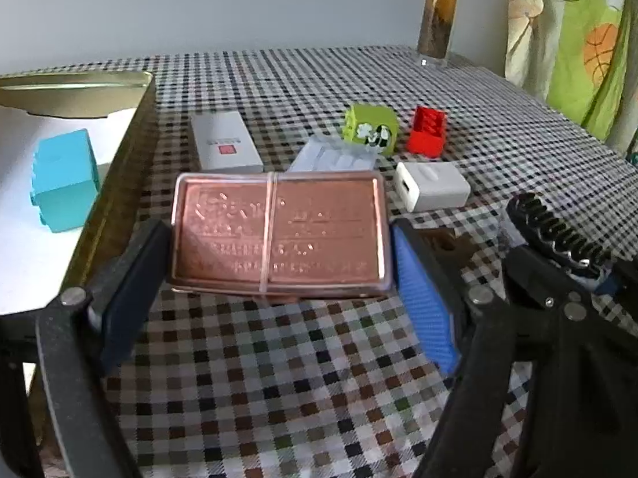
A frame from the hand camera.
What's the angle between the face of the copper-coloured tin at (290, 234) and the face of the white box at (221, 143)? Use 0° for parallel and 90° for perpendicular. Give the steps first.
Normal (right, down, forward): x=-0.01, y=-0.22, z=-0.97
Other normal: x=0.16, y=-0.68, z=-0.72
Result: 32 degrees

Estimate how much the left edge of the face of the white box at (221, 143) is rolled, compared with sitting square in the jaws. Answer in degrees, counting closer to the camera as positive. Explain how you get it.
Normal (right, down, forward): x=0.16, y=-0.68, z=-0.72
Line between the fingertips: x=0.99, y=-0.02, z=0.13
Result: 4

